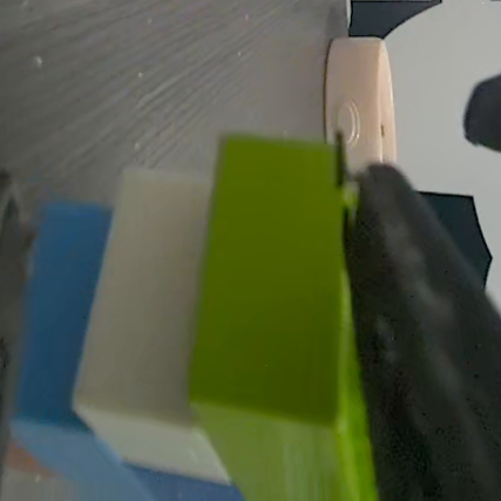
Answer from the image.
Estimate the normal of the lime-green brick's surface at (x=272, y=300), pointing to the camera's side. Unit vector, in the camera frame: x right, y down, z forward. x=-0.10, y=-0.26, z=-0.96
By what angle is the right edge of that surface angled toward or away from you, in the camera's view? toward me by 5°
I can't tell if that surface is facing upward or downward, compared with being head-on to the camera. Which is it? upward
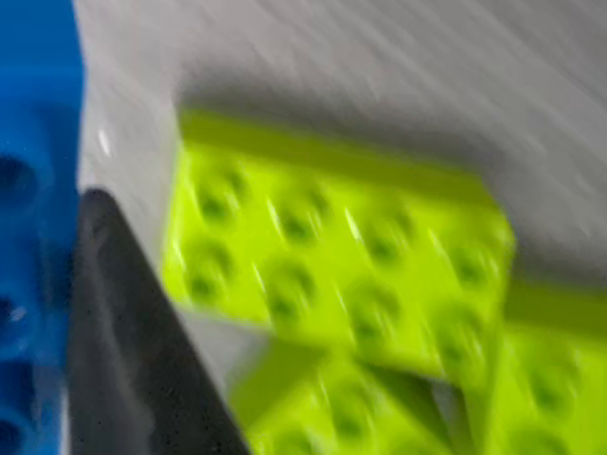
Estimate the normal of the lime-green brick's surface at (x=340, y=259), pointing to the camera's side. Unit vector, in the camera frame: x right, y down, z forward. x=0.15, y=0.46, z=-0.88
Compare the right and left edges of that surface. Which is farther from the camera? the right edge
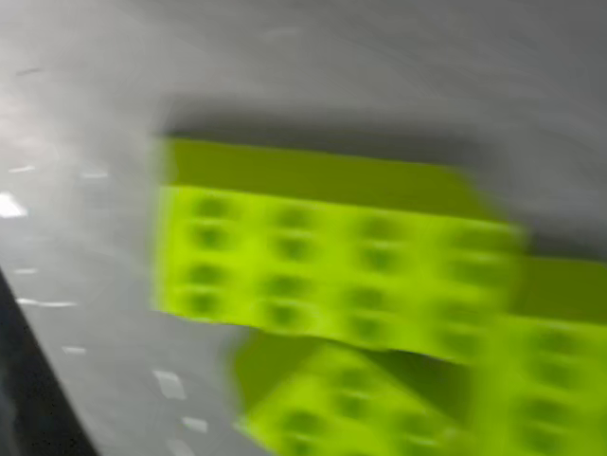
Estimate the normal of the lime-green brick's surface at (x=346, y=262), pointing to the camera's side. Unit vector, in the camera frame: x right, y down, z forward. x=0.27, y=0.51, z=-0.82
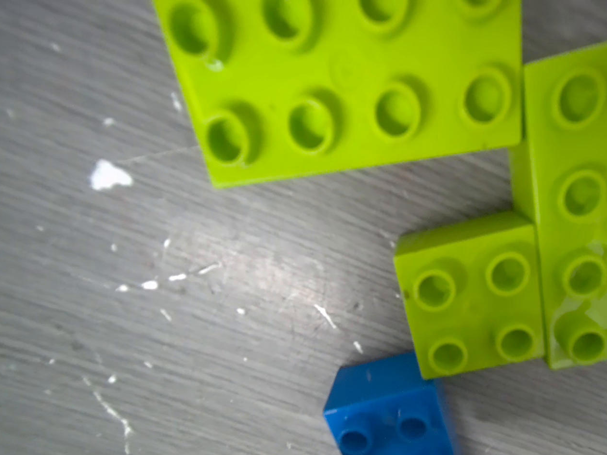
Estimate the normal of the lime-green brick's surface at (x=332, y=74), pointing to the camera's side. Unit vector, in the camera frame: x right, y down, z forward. x=-0.33, y=0.22, z=-0.92
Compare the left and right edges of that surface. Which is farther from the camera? the left edge
